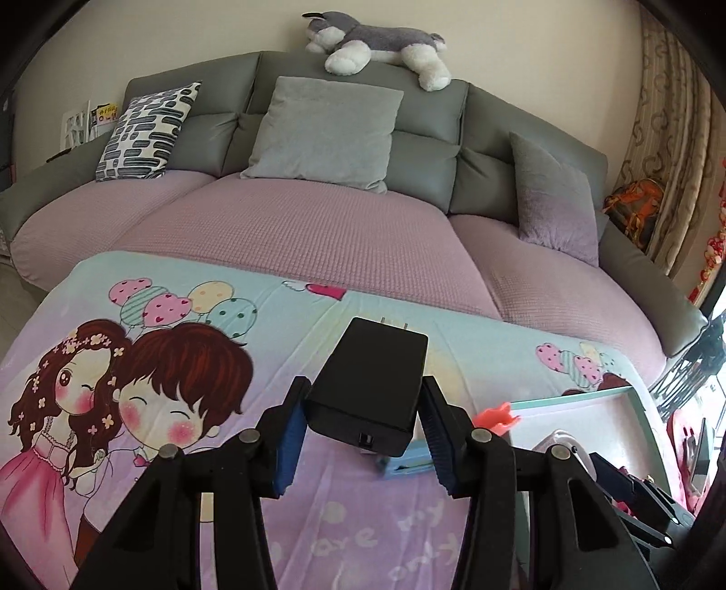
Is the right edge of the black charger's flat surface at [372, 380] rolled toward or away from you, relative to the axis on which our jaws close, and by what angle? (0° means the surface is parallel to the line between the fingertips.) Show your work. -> Normal (right, down, forward): [0.16, -0.73, -0.67]
Line between the fingertips: [1.00, 0.01, 0.02]
Result: 8° away
